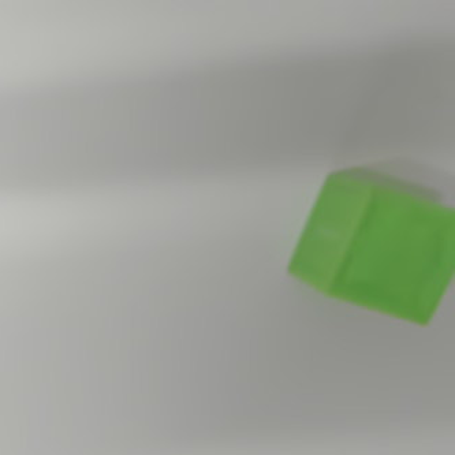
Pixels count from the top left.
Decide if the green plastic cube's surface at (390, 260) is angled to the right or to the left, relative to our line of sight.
right

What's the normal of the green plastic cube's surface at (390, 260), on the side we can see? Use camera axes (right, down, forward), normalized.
[0.25, 0.08, -0.96]

